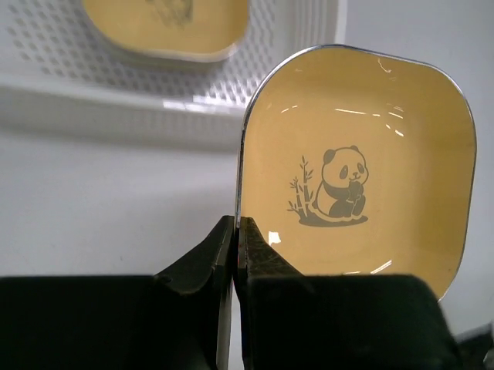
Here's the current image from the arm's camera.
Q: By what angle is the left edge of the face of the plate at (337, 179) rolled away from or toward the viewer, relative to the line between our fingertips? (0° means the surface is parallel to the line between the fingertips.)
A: 17 degrees toward
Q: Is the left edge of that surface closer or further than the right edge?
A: closer
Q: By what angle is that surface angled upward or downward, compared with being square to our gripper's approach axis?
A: 38 degrees up
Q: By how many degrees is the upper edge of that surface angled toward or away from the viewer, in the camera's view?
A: 12 degrees toward
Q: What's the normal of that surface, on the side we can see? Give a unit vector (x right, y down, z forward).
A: x=0.28, y=0.20, z=-0.94
